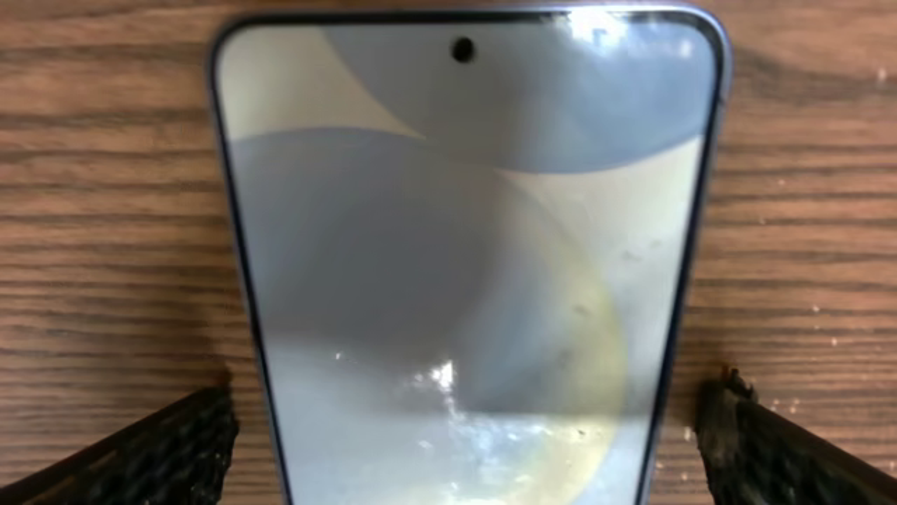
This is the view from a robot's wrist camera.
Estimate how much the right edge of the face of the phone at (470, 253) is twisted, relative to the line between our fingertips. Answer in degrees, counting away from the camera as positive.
-1
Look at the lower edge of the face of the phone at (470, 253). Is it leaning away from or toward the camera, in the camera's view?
away from the camera
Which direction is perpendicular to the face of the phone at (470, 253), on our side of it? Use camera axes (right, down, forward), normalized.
[-0.02, 0.36, -0.93]
